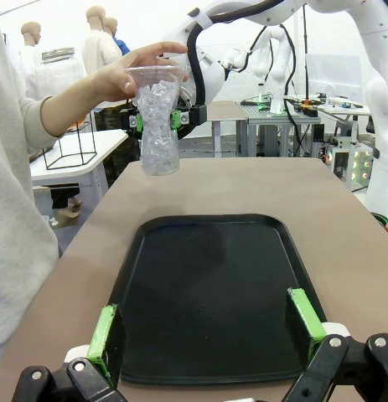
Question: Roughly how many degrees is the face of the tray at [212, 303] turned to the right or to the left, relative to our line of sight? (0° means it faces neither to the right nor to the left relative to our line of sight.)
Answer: 1° left.

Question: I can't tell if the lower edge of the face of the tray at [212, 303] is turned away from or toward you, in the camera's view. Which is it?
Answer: Toward.

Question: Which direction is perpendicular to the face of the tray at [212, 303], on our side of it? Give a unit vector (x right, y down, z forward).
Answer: (-0.05, -0.90, -0.44)

